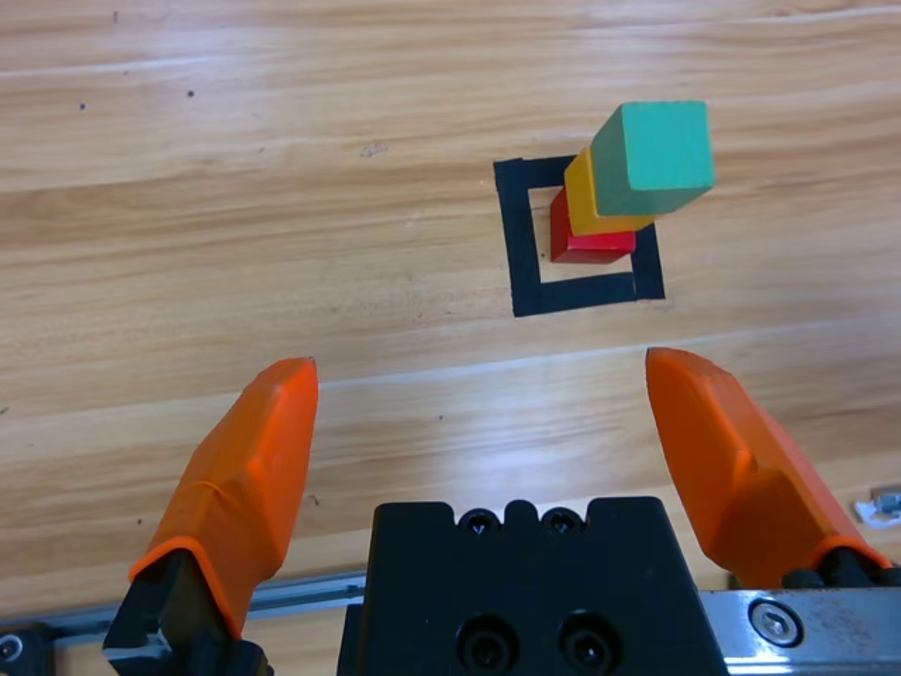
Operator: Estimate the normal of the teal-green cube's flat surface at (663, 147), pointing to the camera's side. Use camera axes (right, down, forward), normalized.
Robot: [0.10, -0.03, -0.99]
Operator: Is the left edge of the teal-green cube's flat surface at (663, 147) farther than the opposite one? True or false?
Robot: false
